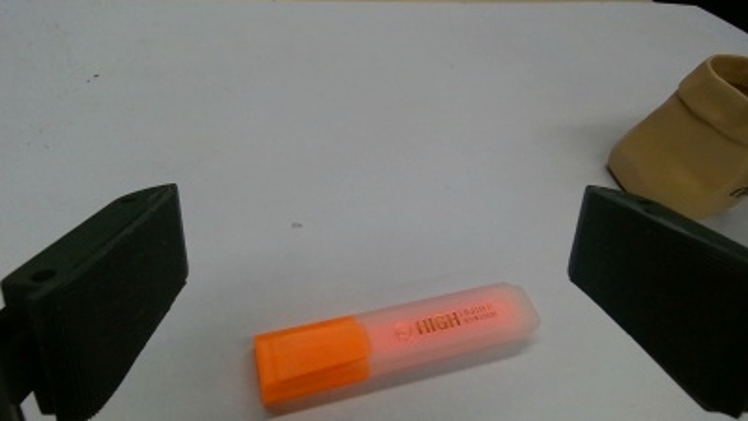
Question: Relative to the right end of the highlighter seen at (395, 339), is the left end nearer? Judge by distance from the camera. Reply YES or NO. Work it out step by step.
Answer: Ends: left (258, 375); right (533, 303)
Axis, right to left (right, down, forward): x=-0.92, y=0.14, z=-0.37
Result: YES

